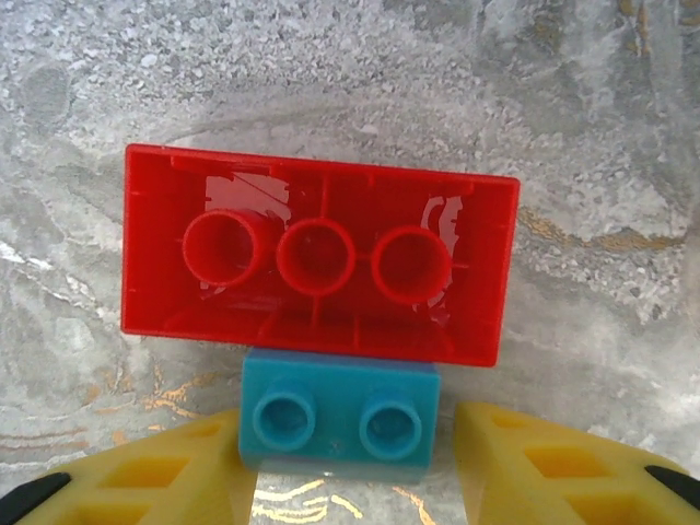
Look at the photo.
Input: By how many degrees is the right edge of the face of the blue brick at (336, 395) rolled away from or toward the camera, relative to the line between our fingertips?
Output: 0°
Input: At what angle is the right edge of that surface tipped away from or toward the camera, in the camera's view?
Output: 3° toward
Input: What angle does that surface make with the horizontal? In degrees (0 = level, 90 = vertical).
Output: 2°
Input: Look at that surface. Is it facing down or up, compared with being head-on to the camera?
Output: Down
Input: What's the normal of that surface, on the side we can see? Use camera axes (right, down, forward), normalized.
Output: [-0.01, 0.08, -1.00]
